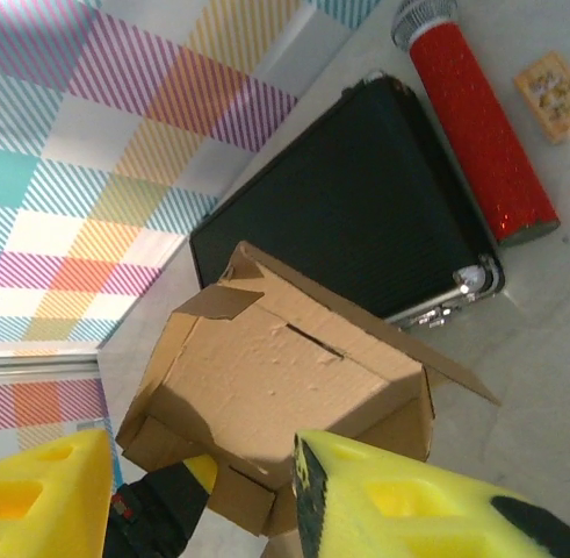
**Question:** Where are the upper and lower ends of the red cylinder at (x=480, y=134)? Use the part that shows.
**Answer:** (x=428, y=30) and (x=531, y=239)

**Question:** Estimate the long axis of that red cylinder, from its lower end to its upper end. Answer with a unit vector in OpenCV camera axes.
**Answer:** x=-0.26, y=-0.93, z=0.27

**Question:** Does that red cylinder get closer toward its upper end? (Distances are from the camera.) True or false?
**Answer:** False.

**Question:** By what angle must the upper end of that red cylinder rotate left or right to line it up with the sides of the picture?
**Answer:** Turn it right by 26 degrees.

